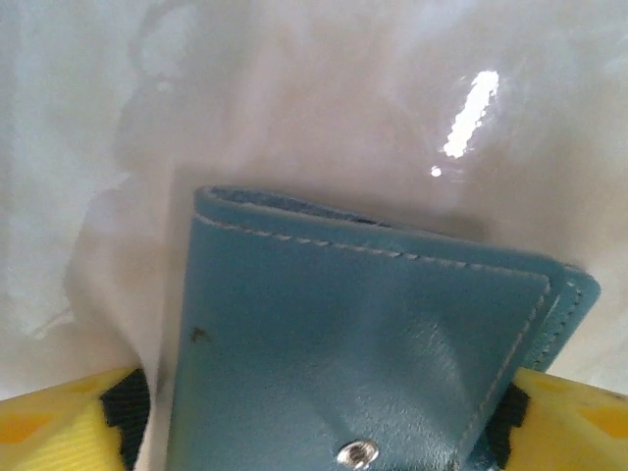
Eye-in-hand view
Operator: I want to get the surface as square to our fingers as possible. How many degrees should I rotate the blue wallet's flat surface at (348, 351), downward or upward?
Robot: turn it 3° downward
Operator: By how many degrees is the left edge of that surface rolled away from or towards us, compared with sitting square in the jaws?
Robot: 2° towards us
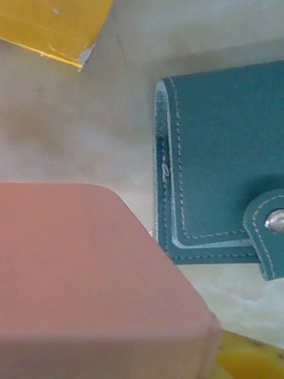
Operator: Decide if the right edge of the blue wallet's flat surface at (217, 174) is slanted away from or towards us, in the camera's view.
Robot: away from us
